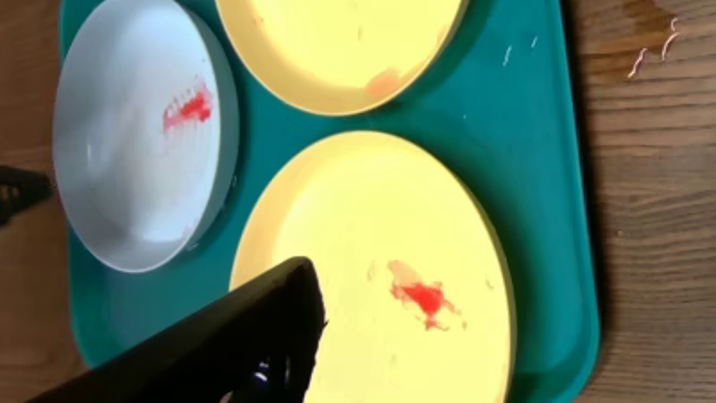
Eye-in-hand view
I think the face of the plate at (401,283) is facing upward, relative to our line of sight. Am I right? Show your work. Normal (right, down, forward): [-0.72, 0.11, -0.69]
Result: No
